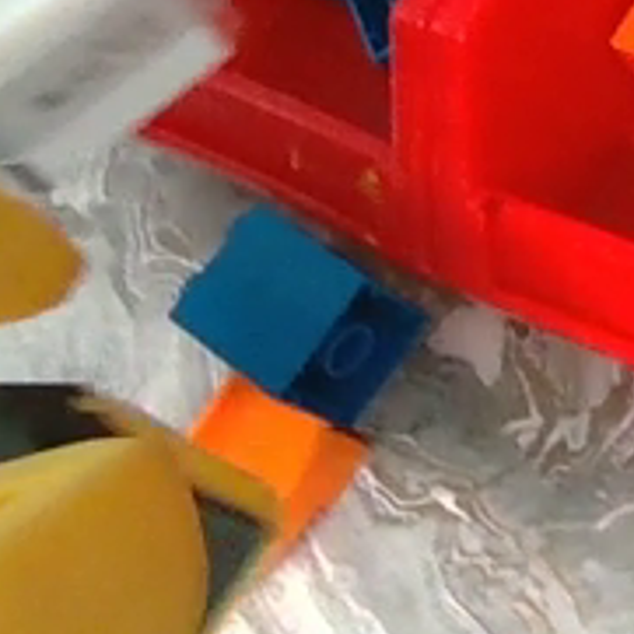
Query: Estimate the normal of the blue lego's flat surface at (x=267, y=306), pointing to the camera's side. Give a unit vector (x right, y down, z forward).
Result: [-0.50, -0.32, -0.80]
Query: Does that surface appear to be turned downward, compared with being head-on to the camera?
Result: No.
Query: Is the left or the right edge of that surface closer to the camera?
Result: The right edge.
